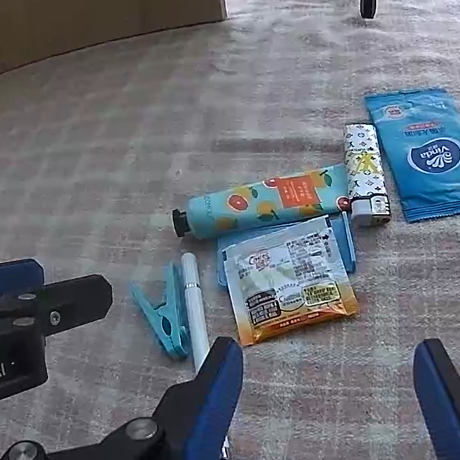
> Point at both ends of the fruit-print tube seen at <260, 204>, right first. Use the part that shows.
<348, 183> and <174, 226>
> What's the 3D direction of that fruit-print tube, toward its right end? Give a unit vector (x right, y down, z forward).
(0.97, -0.25, 0.08)
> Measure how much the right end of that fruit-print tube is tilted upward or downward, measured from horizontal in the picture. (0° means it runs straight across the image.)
Upward by 14 degrees.
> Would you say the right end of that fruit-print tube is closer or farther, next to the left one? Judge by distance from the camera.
Farther.
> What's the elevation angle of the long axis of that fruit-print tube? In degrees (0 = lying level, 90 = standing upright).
9 degrees.
